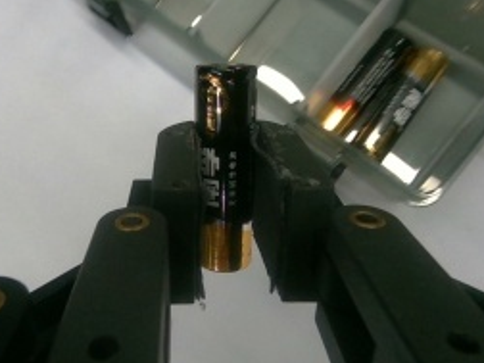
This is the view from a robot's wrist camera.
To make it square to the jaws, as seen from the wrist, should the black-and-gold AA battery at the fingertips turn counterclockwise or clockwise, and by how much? Turn it 3° clockwise.
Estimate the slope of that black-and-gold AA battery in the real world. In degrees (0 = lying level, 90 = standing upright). 28°.
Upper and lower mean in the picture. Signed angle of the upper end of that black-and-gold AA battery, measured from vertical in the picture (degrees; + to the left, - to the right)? 1
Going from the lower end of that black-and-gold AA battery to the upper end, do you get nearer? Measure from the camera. Yes.
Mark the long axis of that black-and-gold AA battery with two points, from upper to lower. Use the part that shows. (226, 65) and (229, 271)
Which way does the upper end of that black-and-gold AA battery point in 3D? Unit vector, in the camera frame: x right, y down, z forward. (0.00, -0.93, -0.37)
